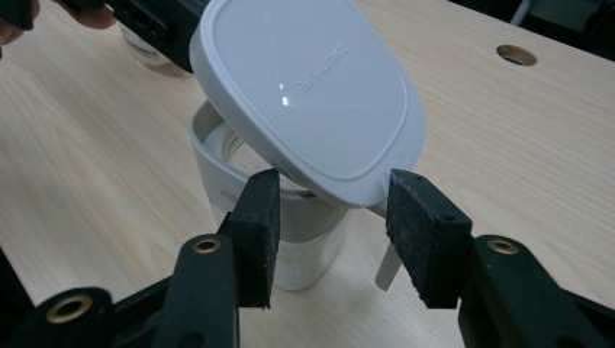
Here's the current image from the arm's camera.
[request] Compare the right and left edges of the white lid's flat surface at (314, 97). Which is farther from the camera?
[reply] Right.
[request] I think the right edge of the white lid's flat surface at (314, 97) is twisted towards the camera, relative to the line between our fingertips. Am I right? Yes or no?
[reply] No.
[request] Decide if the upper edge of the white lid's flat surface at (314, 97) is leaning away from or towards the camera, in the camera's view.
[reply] Away.
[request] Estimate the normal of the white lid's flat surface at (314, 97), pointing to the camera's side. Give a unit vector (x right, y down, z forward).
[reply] [0.47, -0.17, -0.86]
